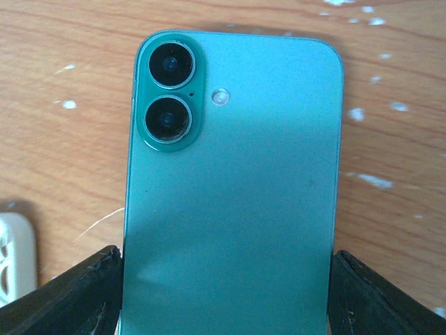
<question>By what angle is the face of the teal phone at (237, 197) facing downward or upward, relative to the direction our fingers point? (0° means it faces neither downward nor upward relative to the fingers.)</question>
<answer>28° up</answer>
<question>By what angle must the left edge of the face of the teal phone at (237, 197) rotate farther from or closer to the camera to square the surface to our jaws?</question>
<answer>0°</answer>
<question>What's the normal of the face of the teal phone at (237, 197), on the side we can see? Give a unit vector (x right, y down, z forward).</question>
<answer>x=-0.02, y=0.01, z=-1.00</answer>
